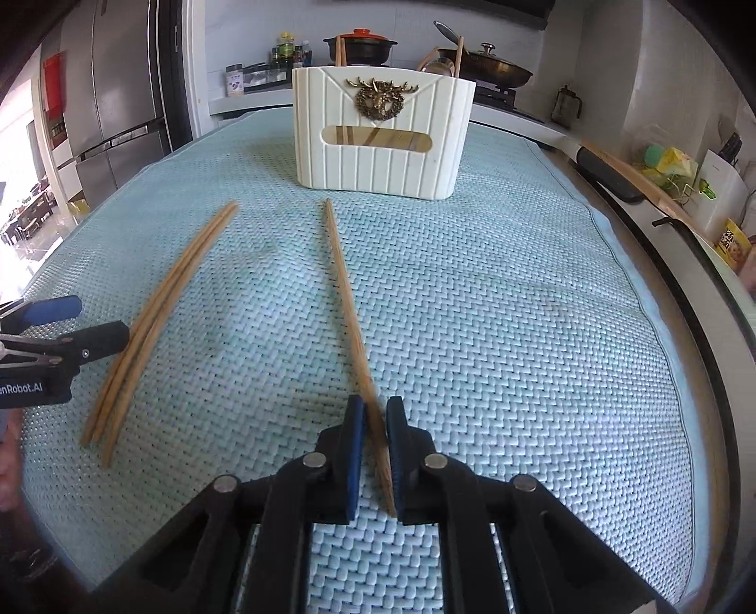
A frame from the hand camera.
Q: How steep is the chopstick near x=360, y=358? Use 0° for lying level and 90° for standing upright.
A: 0°
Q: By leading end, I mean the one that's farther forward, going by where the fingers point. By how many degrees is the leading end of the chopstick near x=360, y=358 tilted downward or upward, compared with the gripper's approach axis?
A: upward by 38°
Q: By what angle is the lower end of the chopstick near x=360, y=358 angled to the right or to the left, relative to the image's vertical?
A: to the right by 13°
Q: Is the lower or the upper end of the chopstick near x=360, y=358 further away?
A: the upper end
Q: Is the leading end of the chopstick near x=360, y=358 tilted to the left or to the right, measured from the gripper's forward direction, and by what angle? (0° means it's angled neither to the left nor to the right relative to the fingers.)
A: to the left by 15°
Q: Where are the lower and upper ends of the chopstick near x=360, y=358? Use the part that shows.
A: x=397, y=515 and x=326, y=199
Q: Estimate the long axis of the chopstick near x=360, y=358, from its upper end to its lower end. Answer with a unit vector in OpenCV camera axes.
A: x=0.22, y=0.73, z=-0.64
